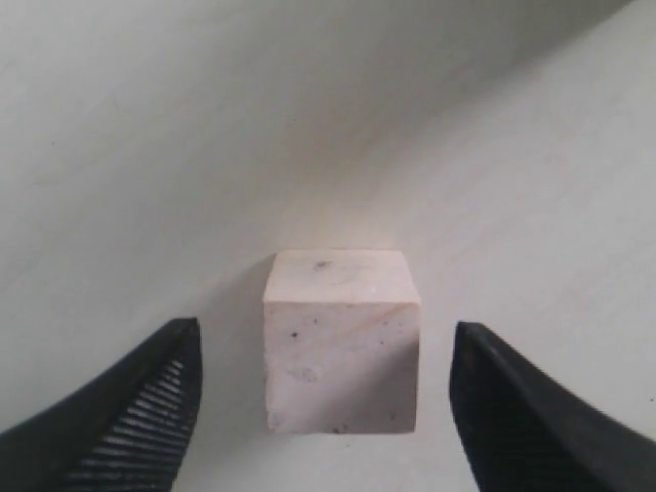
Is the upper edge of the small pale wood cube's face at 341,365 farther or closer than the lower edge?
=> Closer
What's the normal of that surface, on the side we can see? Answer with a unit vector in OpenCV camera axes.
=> [-0.01, 0.30, -0.95]
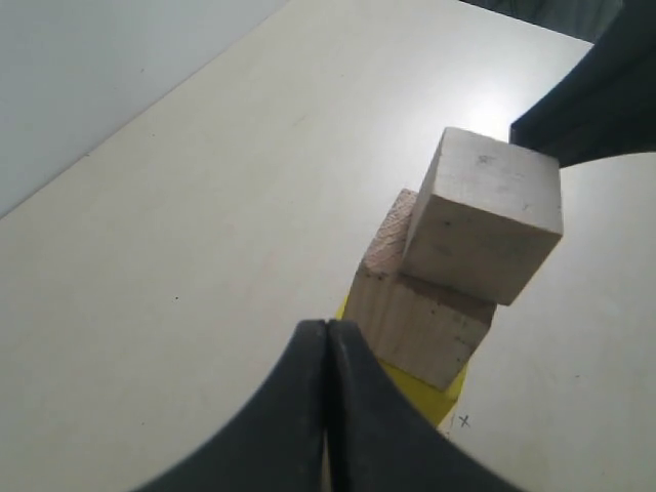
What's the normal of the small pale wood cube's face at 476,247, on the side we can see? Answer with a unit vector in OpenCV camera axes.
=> [-0.30, 0.69, -0.66]
